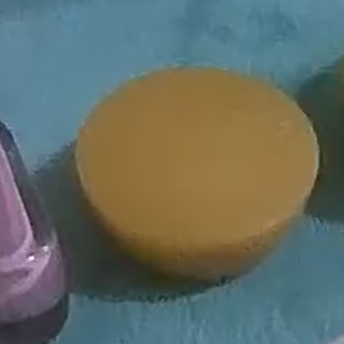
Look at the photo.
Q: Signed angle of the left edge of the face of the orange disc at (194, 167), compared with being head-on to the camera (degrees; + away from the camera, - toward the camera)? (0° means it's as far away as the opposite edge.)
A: -1
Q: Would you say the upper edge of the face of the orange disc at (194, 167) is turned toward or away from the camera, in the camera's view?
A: Away from the camera.
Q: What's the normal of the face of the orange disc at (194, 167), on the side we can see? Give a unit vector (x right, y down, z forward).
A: [-0.01, -0.63, -0.78]
